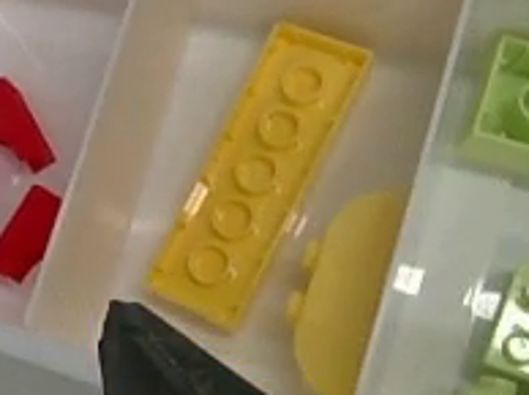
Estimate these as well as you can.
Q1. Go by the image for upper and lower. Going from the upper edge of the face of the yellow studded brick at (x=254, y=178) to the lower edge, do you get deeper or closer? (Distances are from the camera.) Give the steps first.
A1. Normal (right, down, forward): (-0.08, -0.28, -0.96)
Result: Closer.

